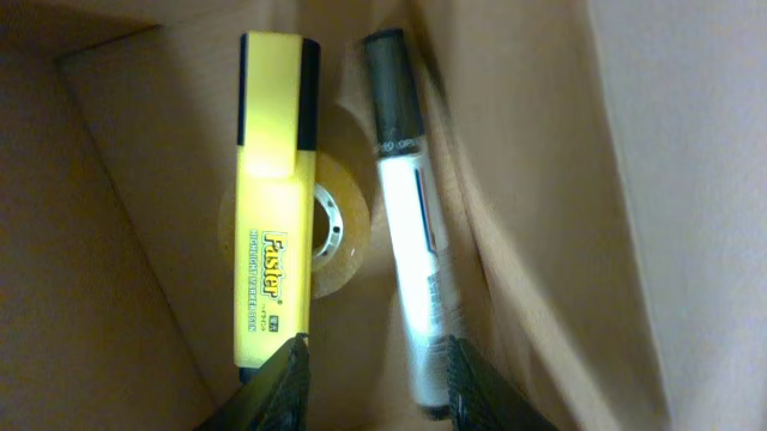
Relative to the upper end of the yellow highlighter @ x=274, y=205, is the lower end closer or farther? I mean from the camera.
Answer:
farther
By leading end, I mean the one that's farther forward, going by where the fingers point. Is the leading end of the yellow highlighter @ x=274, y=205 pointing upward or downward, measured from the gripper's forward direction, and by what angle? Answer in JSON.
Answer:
{"direction": "up", "degrees": 75}
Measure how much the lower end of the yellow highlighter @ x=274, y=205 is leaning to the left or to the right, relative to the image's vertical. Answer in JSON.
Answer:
{"direction": "left", "degrees": 1}
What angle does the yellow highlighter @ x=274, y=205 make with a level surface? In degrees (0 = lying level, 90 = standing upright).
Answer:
0 degrees
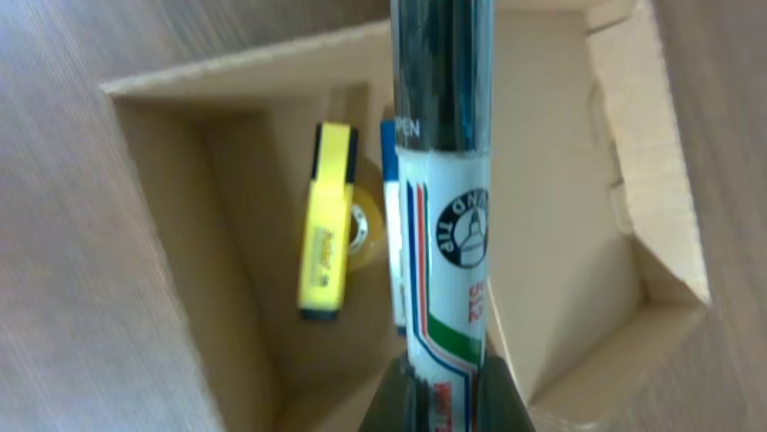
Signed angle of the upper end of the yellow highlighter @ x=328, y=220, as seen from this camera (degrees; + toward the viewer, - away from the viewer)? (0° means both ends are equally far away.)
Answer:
5
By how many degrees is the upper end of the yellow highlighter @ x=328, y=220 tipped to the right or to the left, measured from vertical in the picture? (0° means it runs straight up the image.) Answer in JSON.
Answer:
{"direction": "right", "degrees": 6}
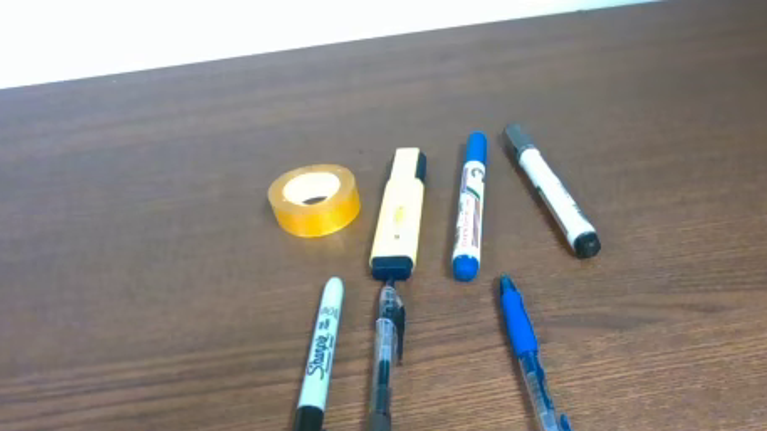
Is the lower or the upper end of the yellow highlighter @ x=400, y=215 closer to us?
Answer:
lower
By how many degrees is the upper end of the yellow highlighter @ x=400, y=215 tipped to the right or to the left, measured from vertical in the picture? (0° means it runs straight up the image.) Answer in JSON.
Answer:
{"direction": "right", "degrees": 9}
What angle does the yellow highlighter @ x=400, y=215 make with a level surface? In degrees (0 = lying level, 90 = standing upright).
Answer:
1 degree
